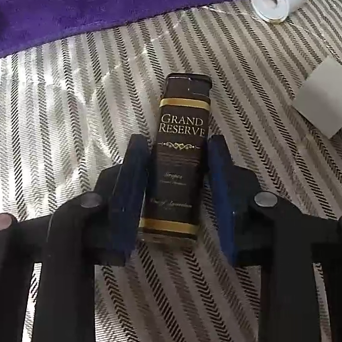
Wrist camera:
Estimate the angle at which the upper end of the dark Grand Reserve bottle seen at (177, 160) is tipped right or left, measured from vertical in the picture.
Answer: 8 degrees right
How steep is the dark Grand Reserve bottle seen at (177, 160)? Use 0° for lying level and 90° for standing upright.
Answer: 7 degrees
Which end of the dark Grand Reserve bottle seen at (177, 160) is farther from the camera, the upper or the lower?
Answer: upper
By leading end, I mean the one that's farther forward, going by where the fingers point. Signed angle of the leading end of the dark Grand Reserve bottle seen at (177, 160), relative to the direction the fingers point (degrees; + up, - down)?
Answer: 43
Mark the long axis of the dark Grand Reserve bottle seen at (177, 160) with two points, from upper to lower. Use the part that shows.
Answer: (189, 73) and (164, 246)
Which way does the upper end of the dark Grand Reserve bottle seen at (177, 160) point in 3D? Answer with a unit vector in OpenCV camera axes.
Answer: [0.14, -0.97, 0.21]
